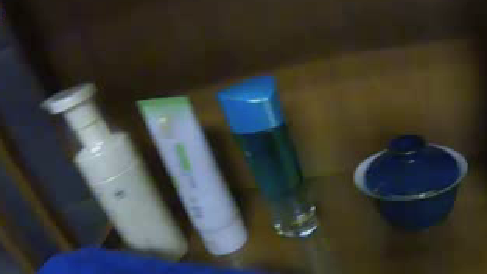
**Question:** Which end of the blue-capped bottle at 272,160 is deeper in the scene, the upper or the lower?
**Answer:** the lower end

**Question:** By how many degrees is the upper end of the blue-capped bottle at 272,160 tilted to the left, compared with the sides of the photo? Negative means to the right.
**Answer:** 21

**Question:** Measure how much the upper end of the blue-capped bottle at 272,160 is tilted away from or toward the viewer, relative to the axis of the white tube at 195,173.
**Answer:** 8° toward the viewer

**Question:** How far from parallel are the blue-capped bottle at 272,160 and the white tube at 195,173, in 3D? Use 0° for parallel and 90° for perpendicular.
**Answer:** 8°

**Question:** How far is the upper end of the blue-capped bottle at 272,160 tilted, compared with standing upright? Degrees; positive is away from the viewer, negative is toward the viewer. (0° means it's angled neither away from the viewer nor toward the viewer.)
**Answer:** -3

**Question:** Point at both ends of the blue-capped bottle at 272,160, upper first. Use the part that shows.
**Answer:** 242,81 and 303,239

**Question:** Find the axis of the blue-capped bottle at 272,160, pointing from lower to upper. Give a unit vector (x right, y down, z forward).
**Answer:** [-0.31, -0.85, -0.42]

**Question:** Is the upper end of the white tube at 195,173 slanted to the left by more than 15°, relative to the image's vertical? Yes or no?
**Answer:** yes

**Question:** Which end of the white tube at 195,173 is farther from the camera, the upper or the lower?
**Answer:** the lower end

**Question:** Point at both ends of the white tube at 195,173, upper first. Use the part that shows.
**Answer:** 160,94 and 233,253

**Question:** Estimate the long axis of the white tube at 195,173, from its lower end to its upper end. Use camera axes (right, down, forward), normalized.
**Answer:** [-0.31, -0.90, -0.30]

